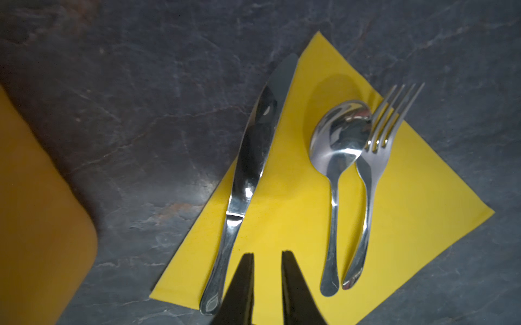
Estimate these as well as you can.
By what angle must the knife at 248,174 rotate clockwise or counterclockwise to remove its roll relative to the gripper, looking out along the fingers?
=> turn it CCW by 18°
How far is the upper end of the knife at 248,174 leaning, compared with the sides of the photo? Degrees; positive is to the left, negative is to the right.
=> -17
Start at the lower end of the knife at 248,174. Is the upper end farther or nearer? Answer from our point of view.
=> nearer
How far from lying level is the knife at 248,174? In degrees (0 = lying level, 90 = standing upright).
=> 0°
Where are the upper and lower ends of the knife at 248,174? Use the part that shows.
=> 286,50 and 205,314
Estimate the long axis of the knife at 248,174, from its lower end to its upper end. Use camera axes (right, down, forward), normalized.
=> (0.31, -0.88, -0.37)
